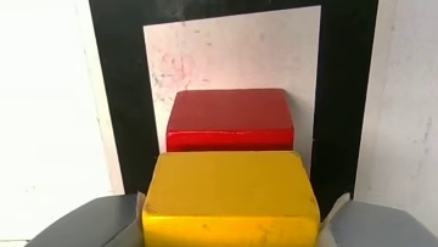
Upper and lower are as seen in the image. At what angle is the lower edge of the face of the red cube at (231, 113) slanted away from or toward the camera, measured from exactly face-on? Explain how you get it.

Normal (right, down, forward): x=-0.02, y=-0.94, z=-0.34
Result: 71° toward the camera

